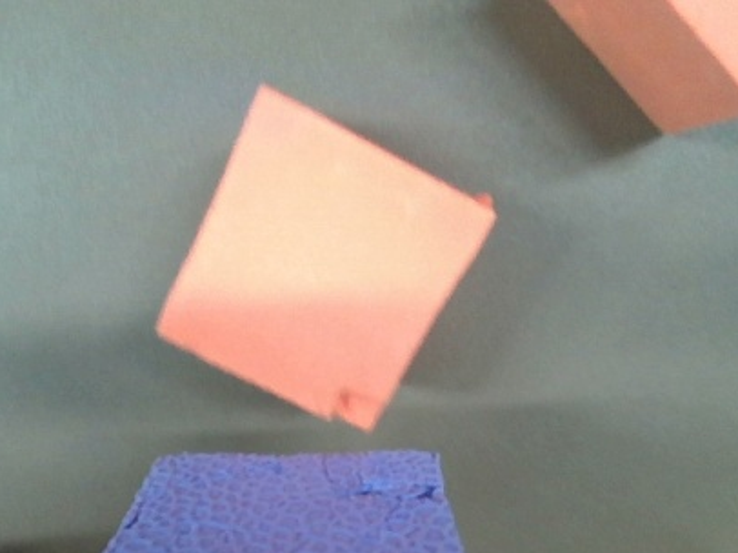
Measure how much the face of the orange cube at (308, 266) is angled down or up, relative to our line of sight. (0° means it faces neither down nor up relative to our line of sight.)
5 degrees down

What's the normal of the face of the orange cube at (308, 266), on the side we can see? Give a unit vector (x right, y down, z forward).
[-0.06, 0.10, -0.99]

